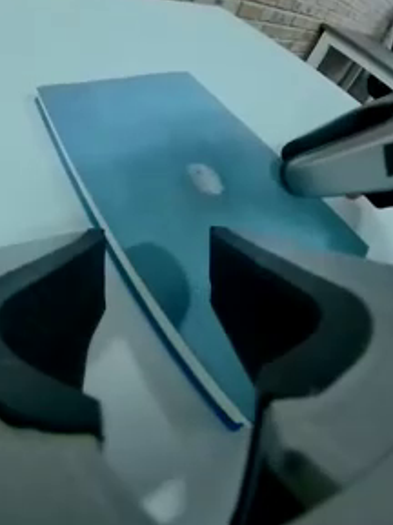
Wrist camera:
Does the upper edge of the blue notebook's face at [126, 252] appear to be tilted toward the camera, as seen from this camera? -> Nope
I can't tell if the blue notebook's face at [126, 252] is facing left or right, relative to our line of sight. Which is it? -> Right
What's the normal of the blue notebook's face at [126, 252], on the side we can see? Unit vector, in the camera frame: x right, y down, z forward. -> [0.36, -0.36, -0.86]
